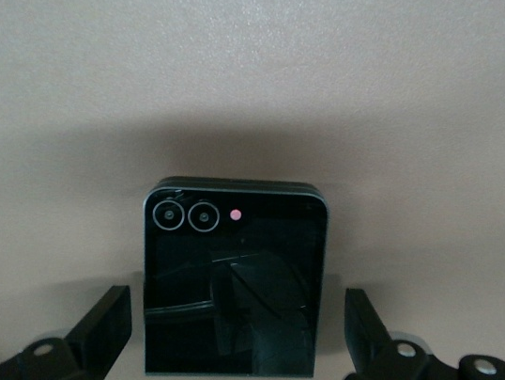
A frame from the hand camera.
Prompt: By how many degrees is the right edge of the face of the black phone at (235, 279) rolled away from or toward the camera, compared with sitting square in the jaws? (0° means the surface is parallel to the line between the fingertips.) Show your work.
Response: Normal (right, down, forward): (0.02, 0.25, -0.97)
Line between the fingertips: (1.00, -0.02, -0.03)
Result: 3° away

